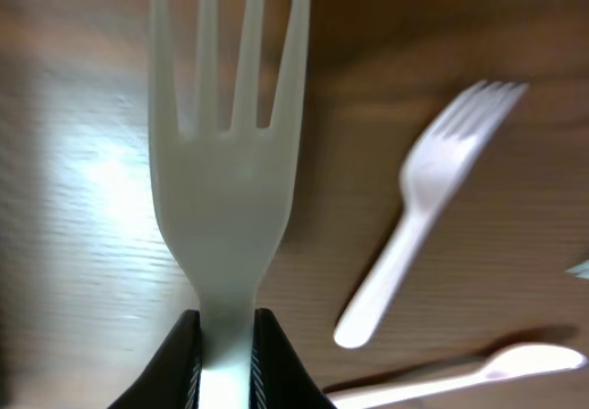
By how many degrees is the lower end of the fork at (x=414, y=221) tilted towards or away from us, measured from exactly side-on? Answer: 29° away from us
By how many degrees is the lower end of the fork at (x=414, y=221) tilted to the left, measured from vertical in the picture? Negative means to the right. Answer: 27
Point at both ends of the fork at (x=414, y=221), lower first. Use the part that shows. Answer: (x=347, y=349) and (x=488, y=75)
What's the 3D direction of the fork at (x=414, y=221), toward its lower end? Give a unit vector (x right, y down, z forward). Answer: x=-0.25, y=0.84, z=0.49
